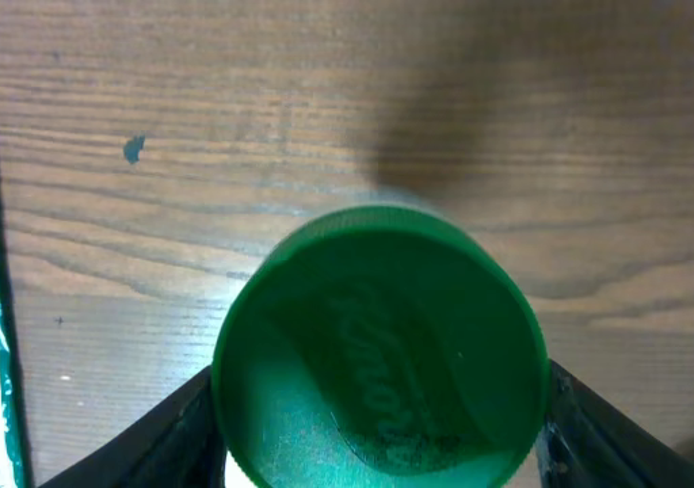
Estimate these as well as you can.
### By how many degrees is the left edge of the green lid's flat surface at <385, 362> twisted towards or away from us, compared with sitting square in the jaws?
1 deg away from us

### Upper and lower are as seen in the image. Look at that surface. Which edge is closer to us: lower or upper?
the upper edge

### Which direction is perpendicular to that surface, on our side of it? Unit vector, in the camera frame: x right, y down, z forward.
(-0.08, 0.15, -0.99)

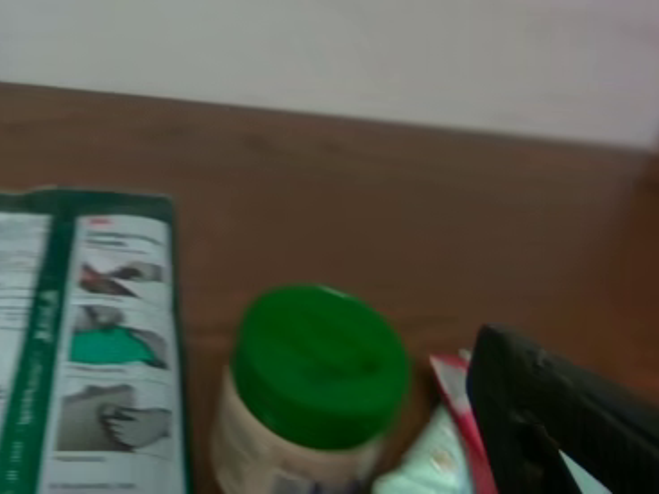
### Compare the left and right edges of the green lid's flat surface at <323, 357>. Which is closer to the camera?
the left edge

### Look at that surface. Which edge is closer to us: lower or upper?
the lower edge

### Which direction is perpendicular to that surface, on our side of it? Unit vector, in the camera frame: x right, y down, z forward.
(0.22, -0.74, -0.63)

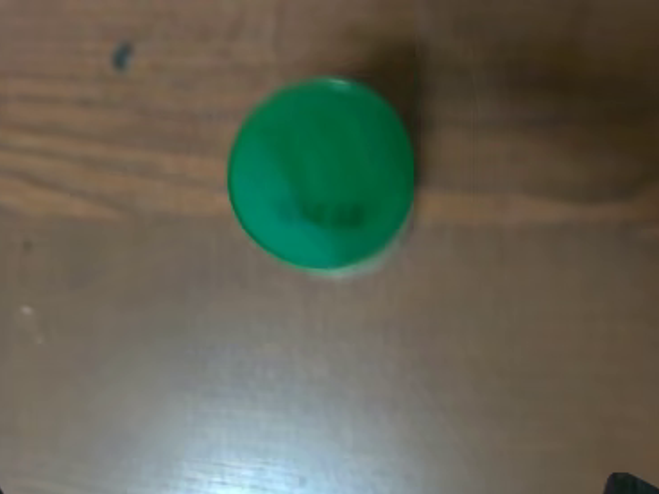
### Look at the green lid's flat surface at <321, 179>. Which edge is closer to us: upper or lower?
the lower edge

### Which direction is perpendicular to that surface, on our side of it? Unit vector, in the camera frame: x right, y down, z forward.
(-0.08, -0.09, -0.99)

